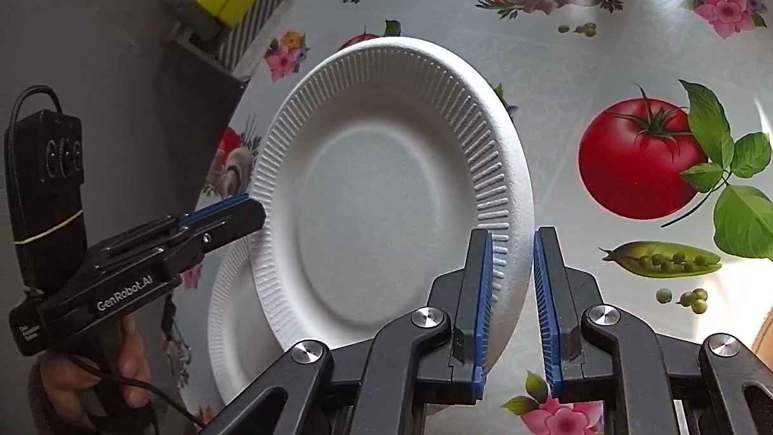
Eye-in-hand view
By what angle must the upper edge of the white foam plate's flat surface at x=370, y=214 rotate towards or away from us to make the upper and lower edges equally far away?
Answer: Turn it towards us by 6 deg.
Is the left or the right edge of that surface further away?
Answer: The left edge.
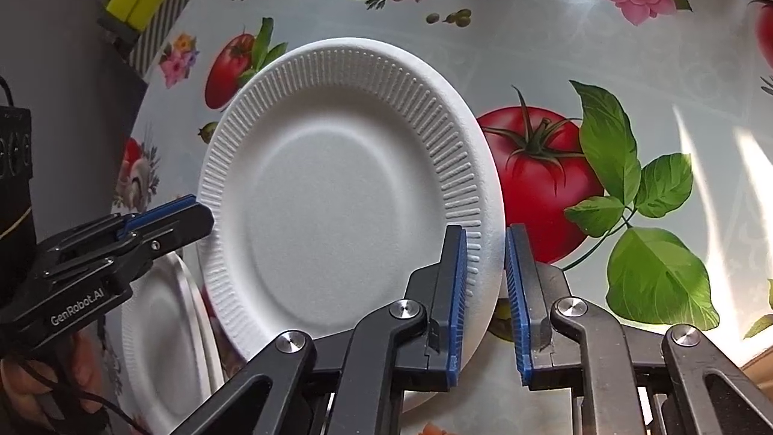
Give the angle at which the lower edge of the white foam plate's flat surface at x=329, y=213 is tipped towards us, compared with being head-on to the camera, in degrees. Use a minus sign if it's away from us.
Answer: 7
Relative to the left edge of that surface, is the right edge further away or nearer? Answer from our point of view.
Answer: Nearer.
